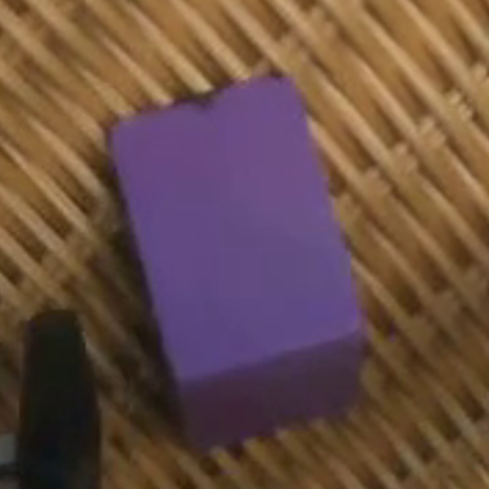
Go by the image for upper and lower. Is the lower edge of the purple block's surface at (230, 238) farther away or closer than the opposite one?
Closer.

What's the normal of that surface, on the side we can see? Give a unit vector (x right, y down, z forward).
[0.00, -0.27, -0.96]

